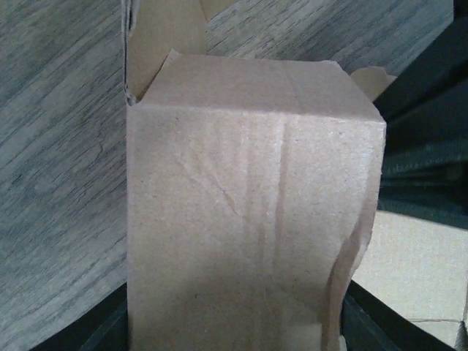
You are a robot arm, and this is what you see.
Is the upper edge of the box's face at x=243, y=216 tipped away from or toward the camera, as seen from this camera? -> toward the camera
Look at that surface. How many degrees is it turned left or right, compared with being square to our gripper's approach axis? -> 5° right
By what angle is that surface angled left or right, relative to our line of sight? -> 6° right
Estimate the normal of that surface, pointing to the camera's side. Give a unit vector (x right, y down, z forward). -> [0.06, 0.15, -0.99]
